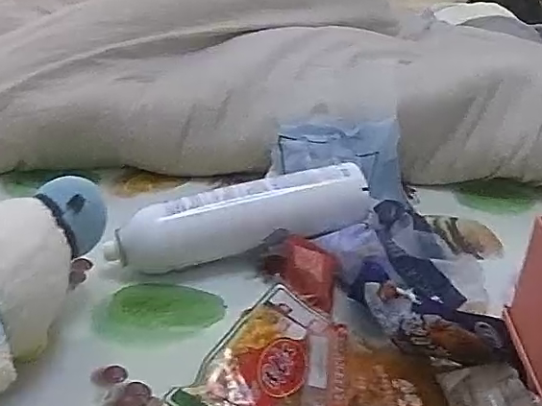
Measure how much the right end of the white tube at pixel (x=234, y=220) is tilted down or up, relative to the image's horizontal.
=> 14° up
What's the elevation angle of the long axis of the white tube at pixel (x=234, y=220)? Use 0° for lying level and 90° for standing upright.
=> 9°
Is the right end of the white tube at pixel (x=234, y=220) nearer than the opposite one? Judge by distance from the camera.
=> nope
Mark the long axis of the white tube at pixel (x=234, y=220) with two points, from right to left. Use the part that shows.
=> (x=369, y=189) and (x=102, y=256)
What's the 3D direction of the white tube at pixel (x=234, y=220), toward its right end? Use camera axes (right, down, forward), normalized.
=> [0.95, -0.21, 0.24]
